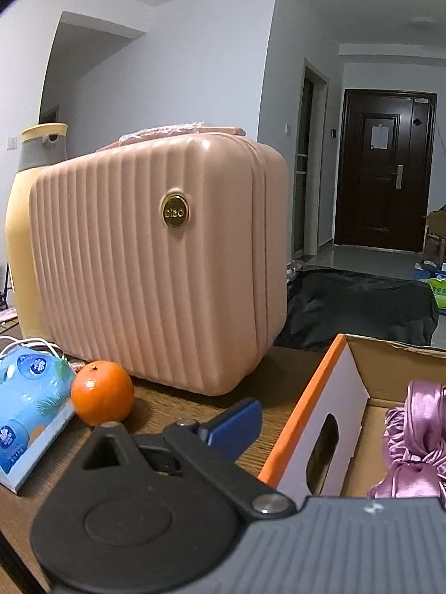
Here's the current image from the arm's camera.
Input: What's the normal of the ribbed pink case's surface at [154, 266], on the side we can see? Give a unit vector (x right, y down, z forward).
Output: (-0.48, 0.32, -0.81)
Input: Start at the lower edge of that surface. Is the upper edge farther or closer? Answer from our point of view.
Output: closer
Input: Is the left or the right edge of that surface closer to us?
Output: right
